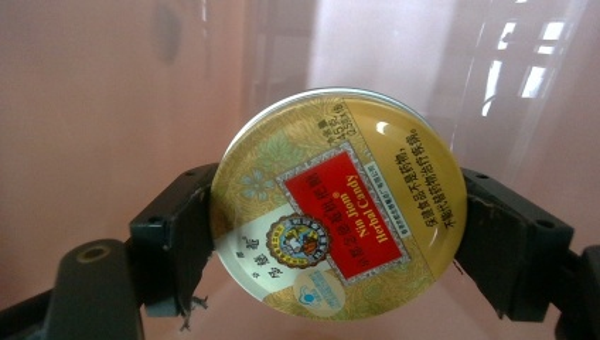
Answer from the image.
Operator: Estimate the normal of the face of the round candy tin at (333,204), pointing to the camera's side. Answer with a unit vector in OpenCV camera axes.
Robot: [-0.04, 0.29, -0.96]
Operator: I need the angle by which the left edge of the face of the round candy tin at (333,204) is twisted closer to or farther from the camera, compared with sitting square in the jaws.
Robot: farther by 3 degrees
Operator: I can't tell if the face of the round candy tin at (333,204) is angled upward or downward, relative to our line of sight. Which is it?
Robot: down
